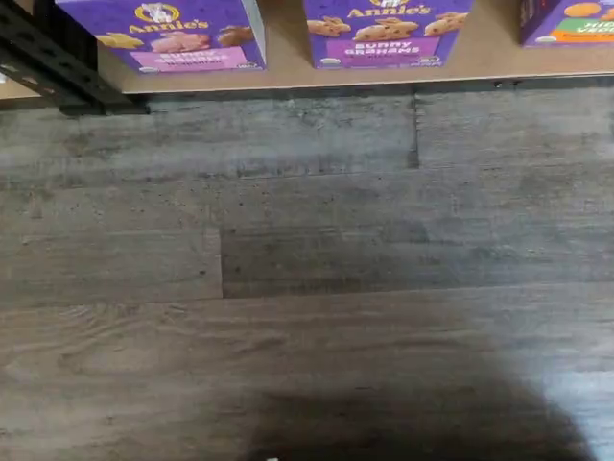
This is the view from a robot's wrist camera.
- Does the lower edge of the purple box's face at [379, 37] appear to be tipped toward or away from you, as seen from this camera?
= Away.
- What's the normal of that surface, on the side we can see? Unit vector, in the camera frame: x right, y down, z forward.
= [0.01, 1.00, -0.06]
